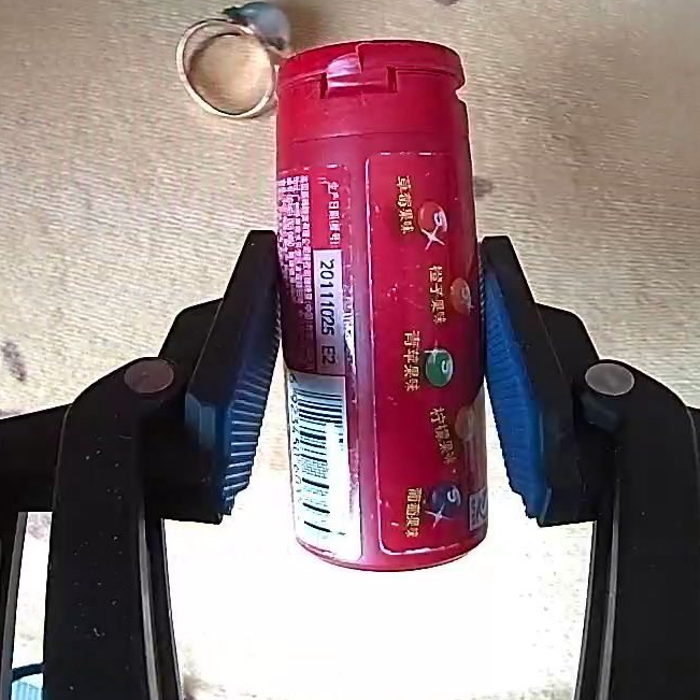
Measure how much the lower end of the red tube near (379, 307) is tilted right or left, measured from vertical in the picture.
Right by 3 degrees.
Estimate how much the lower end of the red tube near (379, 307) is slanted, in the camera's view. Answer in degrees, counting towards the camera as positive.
-8
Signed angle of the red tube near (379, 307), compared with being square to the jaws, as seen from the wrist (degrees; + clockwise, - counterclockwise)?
-3
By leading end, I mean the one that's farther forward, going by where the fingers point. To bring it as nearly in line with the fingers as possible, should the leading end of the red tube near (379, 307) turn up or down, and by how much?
Turn it down by 62 degrees.
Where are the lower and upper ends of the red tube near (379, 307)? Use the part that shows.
(393, 569) and (366, 41)
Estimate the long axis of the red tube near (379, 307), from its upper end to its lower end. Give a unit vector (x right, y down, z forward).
(0.05, 0.98, 0.18)
